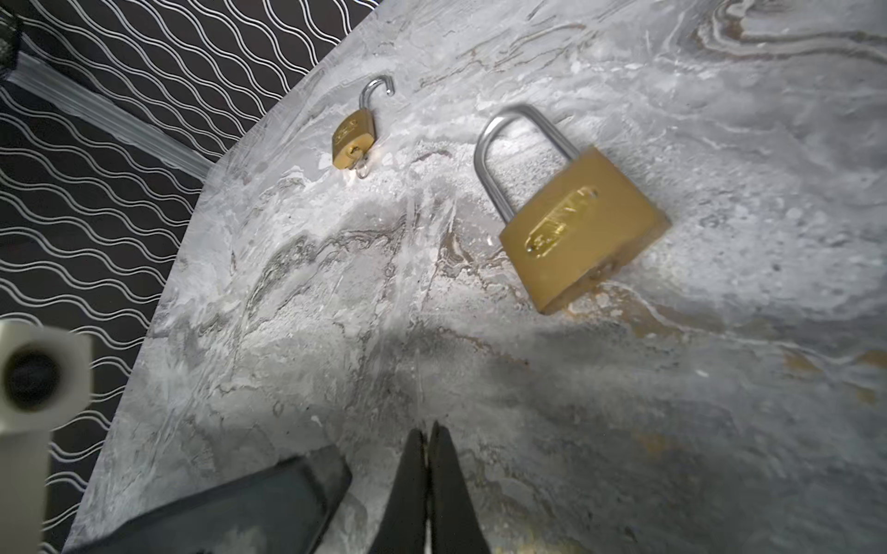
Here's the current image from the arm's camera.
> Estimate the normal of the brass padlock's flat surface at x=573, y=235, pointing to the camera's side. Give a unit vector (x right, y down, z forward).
(-0.64, -0.26, -0.72)
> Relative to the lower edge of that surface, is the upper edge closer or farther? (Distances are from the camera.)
farther
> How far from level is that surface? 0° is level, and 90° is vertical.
7°
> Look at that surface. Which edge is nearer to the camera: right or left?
right
